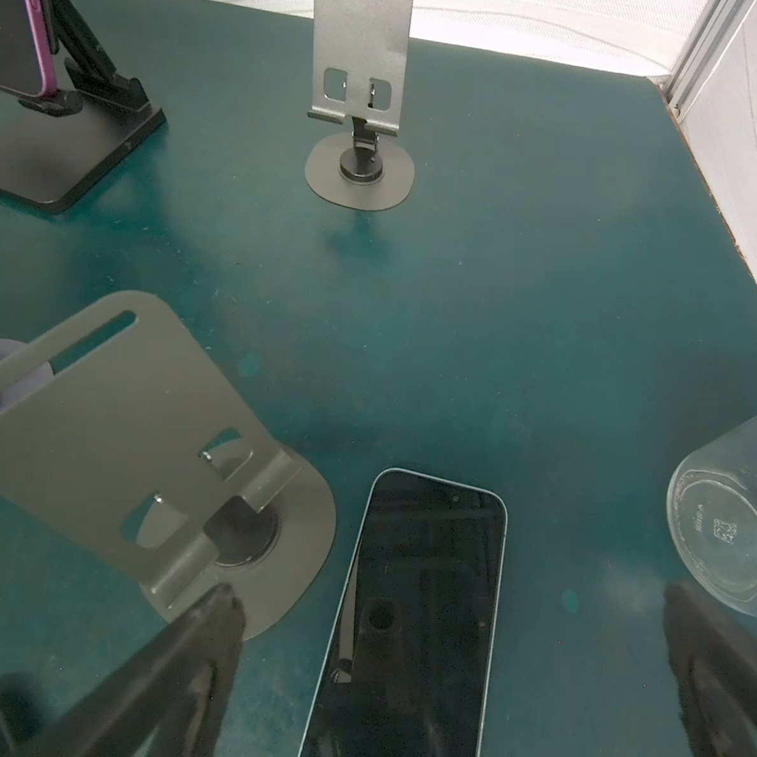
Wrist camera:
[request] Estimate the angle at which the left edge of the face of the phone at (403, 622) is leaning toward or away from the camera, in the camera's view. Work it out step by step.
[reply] Normal (right, down, forward): [0.03, -0.48, -0.87]
Result: 4 degrees toward the camera
